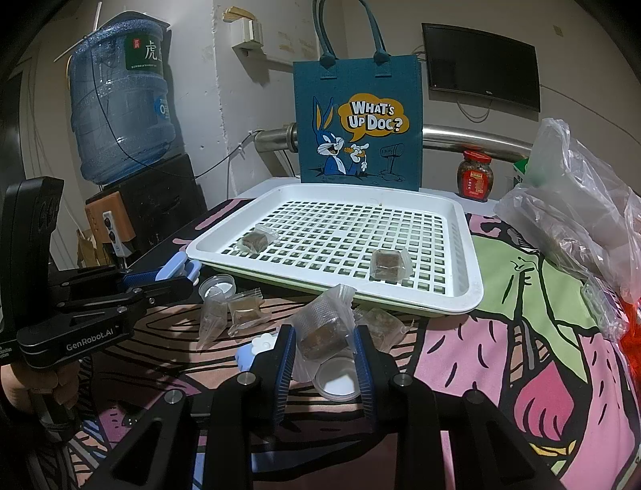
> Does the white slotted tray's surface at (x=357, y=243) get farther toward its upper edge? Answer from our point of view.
Yes.
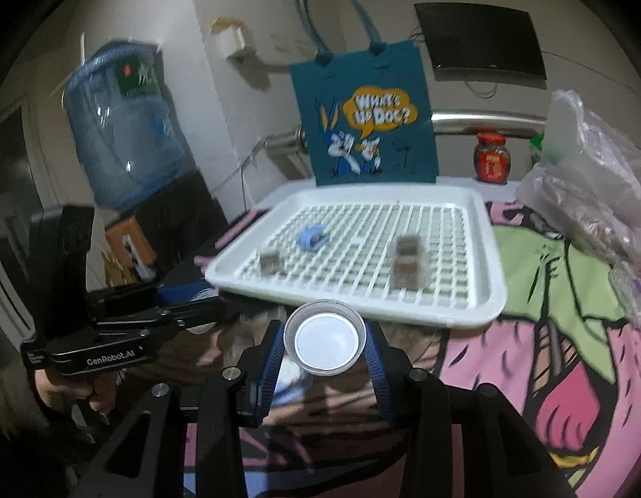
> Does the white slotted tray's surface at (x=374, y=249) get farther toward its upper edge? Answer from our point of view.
Yes.
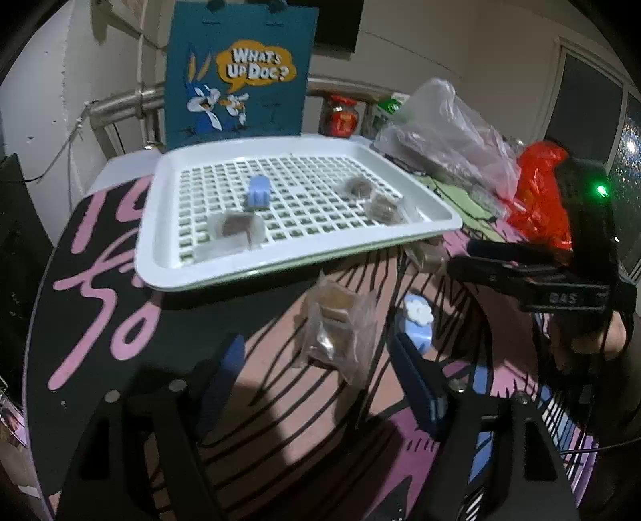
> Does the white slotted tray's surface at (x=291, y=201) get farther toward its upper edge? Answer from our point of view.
Yes.
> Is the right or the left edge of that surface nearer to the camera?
Left.
